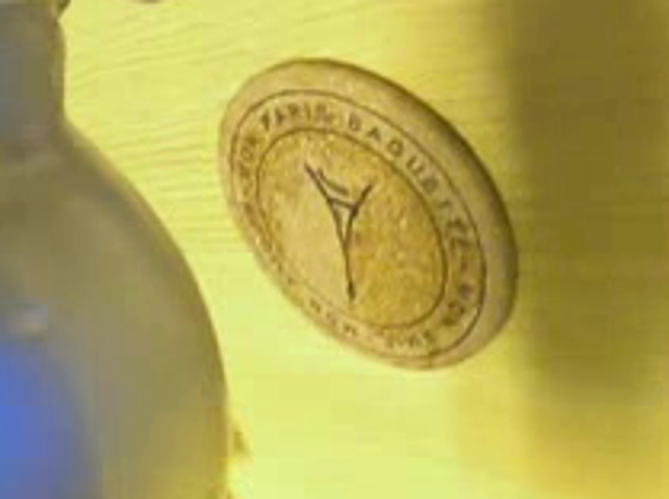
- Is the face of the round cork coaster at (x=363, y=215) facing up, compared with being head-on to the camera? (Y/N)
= N
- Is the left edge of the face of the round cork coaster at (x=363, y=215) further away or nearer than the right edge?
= further away
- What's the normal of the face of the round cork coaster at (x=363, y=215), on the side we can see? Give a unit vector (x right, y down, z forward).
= (-0.59, 0.52, -0.61)
